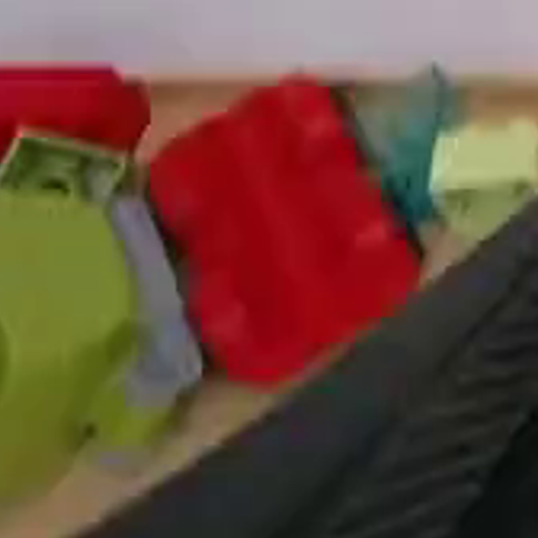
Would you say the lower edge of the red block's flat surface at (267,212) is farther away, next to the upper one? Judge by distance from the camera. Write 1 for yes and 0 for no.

0

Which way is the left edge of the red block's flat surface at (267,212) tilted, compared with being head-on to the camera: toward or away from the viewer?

Away.

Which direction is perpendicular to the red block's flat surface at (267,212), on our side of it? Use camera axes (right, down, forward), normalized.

(-0.42, -0.40, -0.82)

